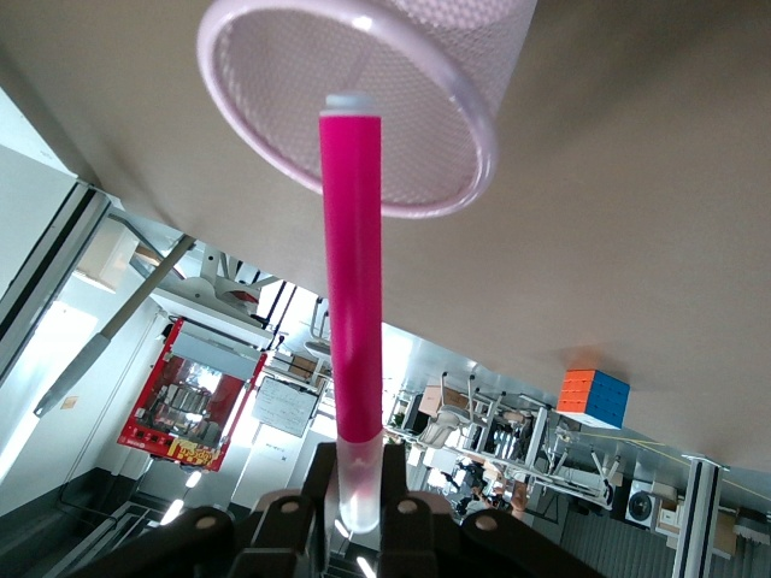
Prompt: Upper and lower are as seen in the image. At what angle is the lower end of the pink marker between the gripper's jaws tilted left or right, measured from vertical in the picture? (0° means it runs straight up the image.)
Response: Right by 2 deg.

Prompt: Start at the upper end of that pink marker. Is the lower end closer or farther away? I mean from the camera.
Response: Farther away.

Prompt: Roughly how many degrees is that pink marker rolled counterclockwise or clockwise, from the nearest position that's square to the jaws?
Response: 0 deg.

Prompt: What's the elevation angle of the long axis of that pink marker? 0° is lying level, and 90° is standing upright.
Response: 47 deg.

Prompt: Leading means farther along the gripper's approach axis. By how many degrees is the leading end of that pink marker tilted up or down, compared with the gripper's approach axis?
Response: Down by 74 deg.

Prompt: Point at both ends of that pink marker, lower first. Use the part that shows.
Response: <365, 533> and <348, 93>

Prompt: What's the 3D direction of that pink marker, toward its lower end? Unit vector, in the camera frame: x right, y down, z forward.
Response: [0.01, 0.94, 0.35]

